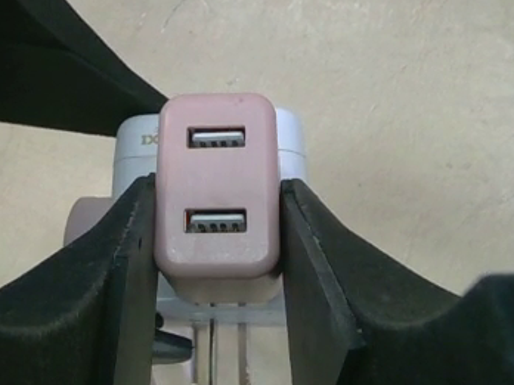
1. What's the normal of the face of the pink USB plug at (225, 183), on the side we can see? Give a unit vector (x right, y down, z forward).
[-0.03, -0.27, -0.96]
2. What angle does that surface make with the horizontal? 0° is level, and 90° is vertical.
19 degrees
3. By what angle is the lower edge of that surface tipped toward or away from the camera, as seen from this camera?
toward the camera by 17 degrees
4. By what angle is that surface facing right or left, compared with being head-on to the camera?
left by 5 degrees
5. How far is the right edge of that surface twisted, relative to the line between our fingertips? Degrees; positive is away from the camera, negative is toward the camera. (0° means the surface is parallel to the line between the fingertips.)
-4
